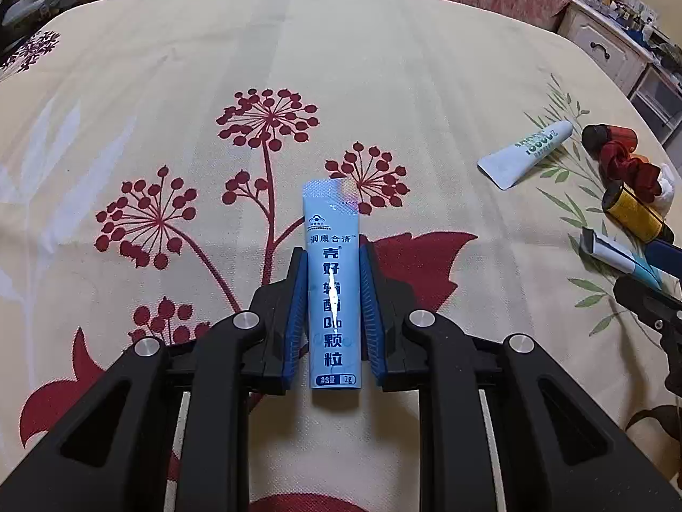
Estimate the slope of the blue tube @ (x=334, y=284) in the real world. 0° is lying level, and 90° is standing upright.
1°
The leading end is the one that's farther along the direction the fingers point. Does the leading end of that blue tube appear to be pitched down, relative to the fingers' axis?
no
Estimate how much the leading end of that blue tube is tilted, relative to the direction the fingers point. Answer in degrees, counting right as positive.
-2
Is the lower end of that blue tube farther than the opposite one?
no
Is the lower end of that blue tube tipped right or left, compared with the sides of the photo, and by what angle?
2° right
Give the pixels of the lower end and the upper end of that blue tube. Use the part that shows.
(x=338, y=389) and (x=330, y=179)
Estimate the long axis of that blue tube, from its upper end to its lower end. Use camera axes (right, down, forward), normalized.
(0.05, 0.91, -0.42)
